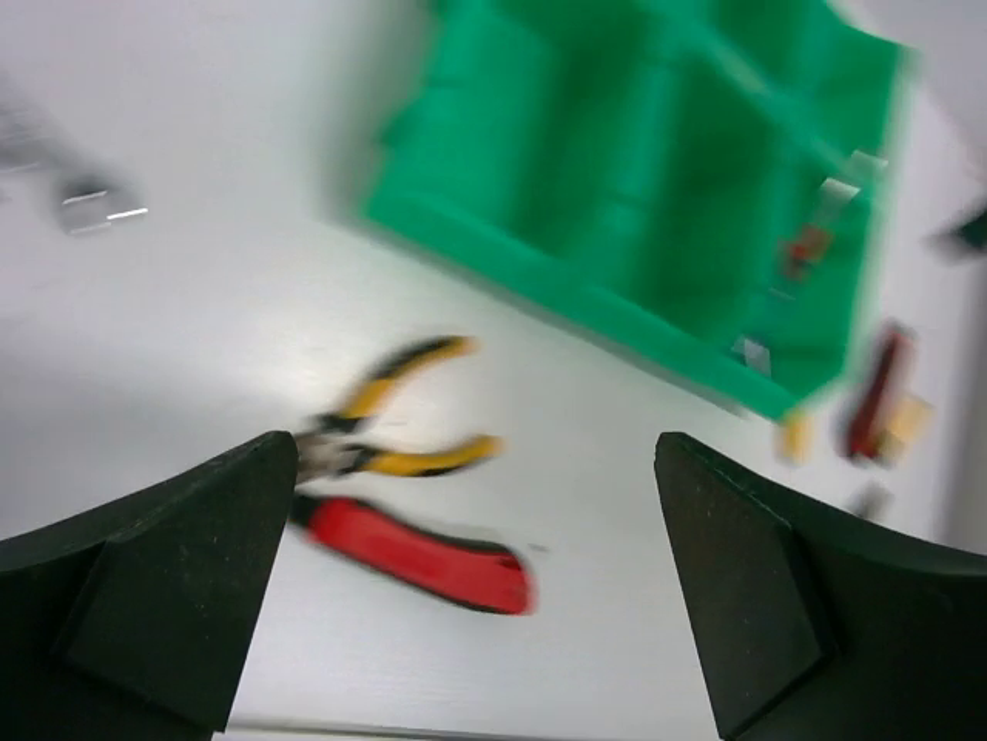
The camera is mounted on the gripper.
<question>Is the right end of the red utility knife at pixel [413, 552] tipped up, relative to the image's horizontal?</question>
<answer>No.</answer>
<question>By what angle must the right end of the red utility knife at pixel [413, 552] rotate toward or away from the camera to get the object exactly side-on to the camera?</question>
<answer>Turn it 25° toward the camera.</answer>
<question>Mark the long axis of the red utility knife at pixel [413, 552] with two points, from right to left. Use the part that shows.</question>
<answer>[534, 597] and [290, 506]</answer>
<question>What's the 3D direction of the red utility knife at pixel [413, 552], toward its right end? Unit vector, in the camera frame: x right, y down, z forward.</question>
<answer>x=0.80, y=0.44, z=0.40</answer>
